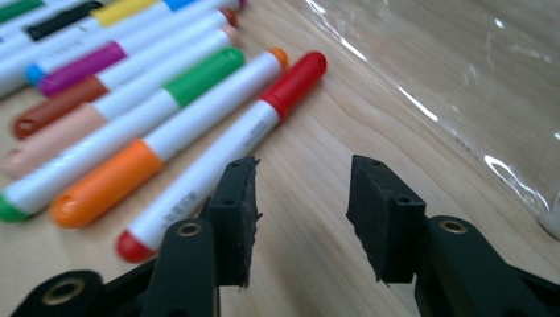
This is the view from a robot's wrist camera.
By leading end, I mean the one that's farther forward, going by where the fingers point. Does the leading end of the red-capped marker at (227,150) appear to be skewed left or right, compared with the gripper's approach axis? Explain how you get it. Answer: Ends: right (323,55); left (120,256)
Axis, left to right (right, down, forward): x=0.62, y=-0.69, z=0.38
Fingers: x=-0.01, y=-0.31, z=0.95
Result: Right.
